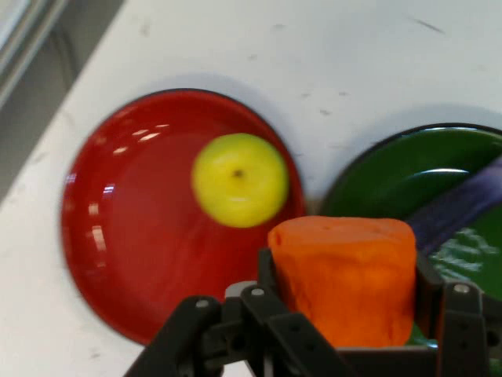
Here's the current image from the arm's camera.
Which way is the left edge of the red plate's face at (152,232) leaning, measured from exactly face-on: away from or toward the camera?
Away
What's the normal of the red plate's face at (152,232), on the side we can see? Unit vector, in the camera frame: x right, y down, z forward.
(-0.20, -0.15, -0.97)
